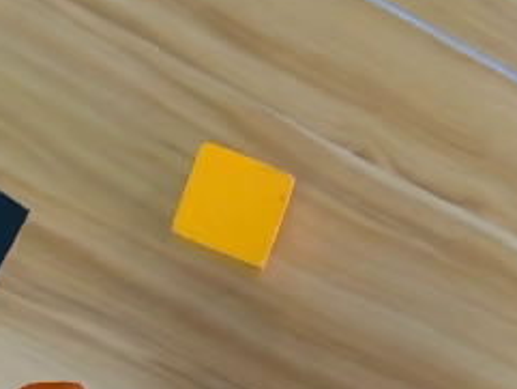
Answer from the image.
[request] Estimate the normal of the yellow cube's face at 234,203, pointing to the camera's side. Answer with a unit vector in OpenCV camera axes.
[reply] (0.07, -0.21, -0.98)
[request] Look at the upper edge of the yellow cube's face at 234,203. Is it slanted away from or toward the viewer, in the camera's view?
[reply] Away from the viewer
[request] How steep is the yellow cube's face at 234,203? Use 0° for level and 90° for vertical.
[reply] 1 degree
